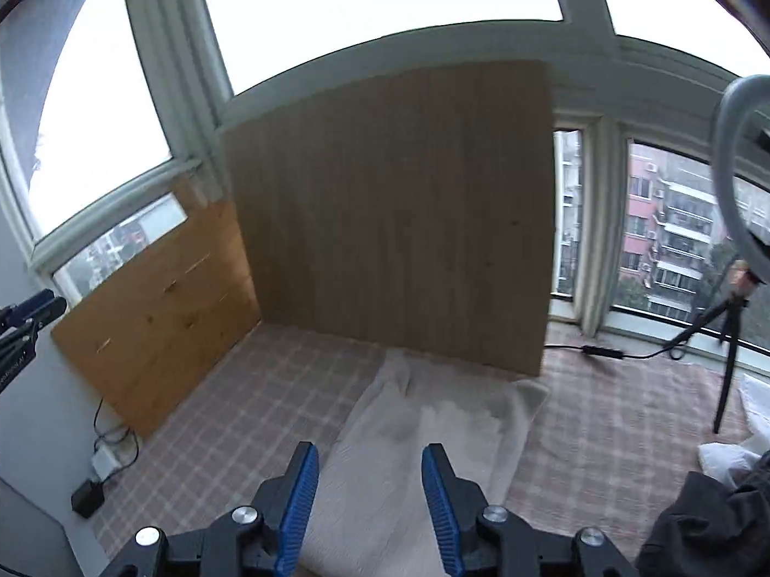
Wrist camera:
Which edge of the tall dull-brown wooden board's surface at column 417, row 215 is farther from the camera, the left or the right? left
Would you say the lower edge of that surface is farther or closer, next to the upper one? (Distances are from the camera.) farther
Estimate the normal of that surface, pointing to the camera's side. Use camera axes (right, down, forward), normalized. [-0.46, 0.35, -0.81]
